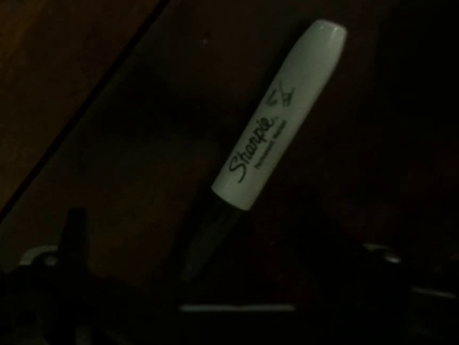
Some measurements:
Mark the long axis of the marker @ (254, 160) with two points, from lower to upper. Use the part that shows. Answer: (184, 280) and (334, 23)
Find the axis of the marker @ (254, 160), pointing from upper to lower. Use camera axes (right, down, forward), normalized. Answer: x=-0.47, y=0.86, z=0.20
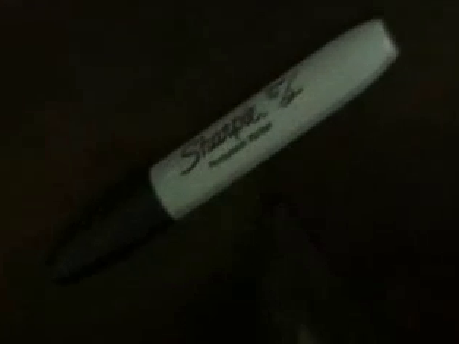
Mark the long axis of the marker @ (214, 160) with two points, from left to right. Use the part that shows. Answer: (54, 275) and (391, 33)
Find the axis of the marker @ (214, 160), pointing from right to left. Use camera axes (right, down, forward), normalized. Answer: x=-0.80, y=0.55, z=0.25
